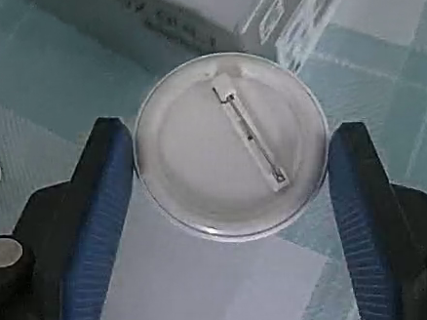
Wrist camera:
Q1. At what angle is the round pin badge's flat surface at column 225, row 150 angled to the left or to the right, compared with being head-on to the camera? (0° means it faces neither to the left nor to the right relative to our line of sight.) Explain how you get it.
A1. Normal (right, down, forward): (-0.03, -0.14, -0.99)
Result: 0°

